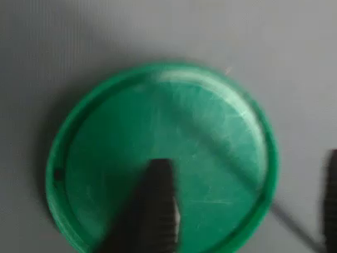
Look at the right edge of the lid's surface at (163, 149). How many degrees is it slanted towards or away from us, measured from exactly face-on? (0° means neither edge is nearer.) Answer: 7° away
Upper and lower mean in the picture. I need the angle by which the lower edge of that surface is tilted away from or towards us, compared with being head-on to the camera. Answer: 24° away
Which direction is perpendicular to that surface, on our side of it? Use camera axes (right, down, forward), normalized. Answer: (0.11, 0.36, -0.93)
